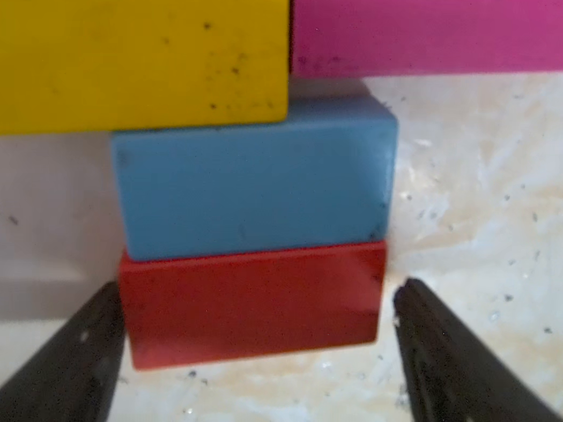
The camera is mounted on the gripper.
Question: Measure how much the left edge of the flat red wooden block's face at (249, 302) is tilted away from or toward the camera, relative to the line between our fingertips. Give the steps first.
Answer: Normal (right, down, forward): [0.14, 0.57, -0.81]
Line between the fingertips: [1.00, -0.01, 0.05]
Result: Toward by 5 deg.

